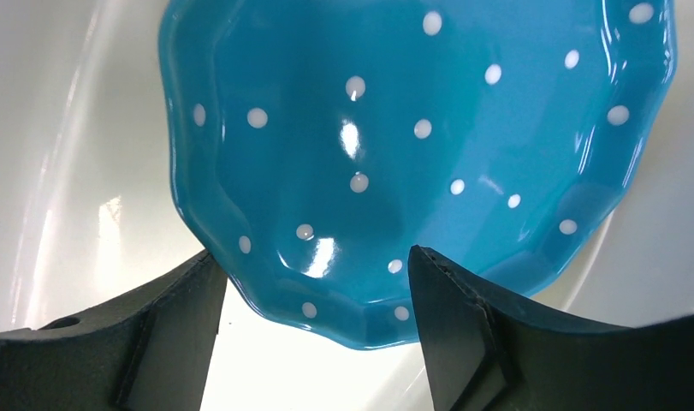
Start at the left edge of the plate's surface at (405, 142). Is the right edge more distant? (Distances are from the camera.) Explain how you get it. Normal (right, down, forward): x=0.22, y=0.37, z=-0.91
Result: yes
